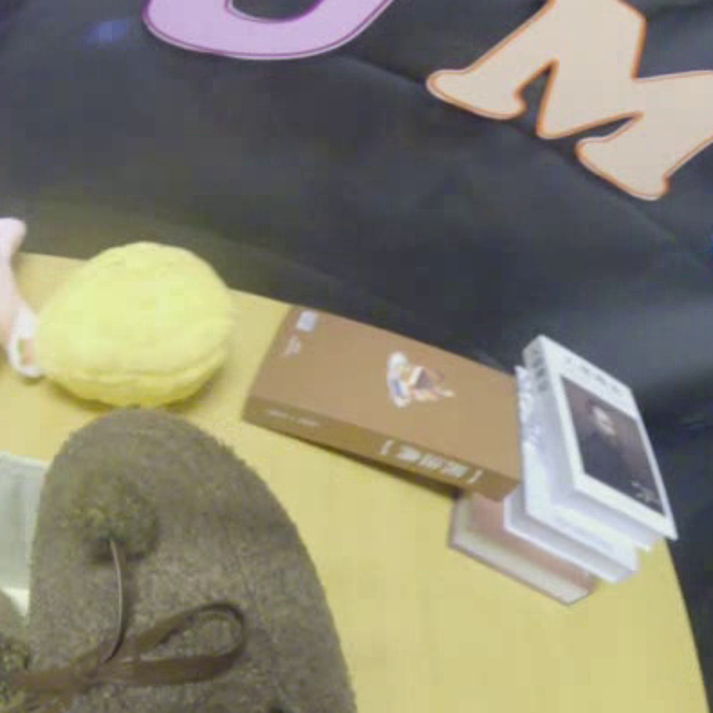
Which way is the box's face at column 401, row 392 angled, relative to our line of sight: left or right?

right

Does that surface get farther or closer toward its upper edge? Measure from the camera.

farther

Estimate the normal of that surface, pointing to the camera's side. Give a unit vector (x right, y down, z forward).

(0.31, -0.76, -0.57)

